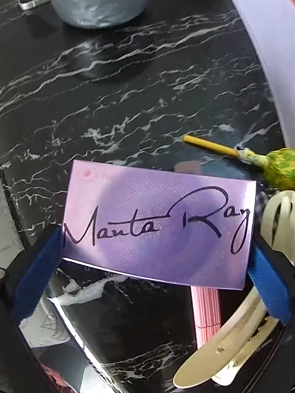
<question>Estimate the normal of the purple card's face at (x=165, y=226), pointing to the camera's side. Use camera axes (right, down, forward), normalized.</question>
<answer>(-0.15, -0.08, -0.98)</answer>
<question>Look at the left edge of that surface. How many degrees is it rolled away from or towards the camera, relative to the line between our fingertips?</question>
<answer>9 degrees away from the camera.</answer>
